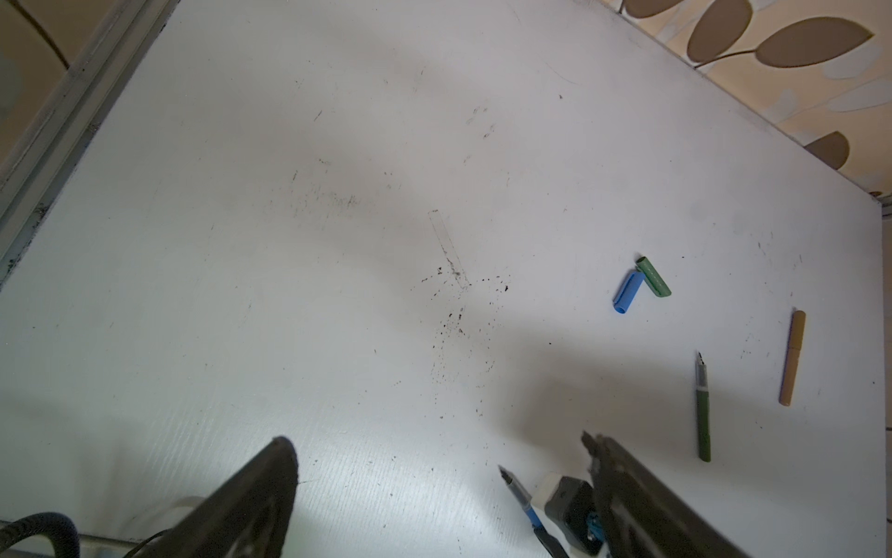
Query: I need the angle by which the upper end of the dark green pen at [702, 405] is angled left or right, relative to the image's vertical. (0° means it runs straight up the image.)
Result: Left by 2°.
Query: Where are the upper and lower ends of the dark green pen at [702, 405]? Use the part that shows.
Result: [700, 352] and [705, 461]
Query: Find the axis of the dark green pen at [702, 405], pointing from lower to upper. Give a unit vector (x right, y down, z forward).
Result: (0.11, -0.98, 0.19)
